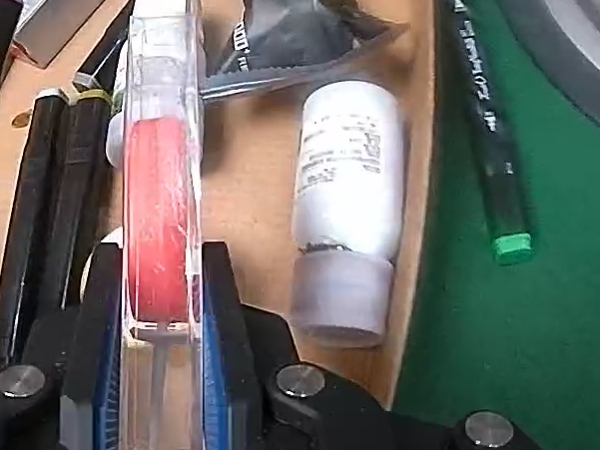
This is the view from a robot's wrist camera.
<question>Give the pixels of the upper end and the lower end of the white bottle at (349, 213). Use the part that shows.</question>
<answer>(356, 81) and (336, 345)</answer>
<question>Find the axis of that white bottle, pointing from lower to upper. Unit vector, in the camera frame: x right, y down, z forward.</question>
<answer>x=0.10, y=-0.95, z=0.31</answer>
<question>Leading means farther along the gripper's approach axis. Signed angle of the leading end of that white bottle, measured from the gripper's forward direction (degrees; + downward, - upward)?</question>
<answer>-48</answer>
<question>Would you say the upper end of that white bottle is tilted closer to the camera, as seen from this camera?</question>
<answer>no</answer>
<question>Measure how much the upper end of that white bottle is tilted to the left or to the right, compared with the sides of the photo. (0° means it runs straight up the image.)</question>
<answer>4 degrees right</answer>
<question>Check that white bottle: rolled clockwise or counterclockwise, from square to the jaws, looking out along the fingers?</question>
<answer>CW</answer>
